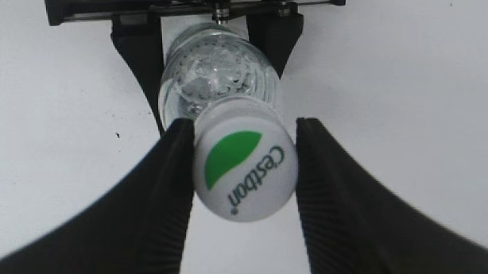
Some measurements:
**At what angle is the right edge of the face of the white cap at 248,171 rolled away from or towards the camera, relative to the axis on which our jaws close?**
0 deg

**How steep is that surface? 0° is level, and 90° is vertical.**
9 deg

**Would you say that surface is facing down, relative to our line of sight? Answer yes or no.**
yes

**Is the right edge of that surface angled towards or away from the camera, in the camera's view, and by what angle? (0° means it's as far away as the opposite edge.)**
1 deg away from the camera

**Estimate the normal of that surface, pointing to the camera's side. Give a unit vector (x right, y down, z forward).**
(0.01, 0.34, -0.94)

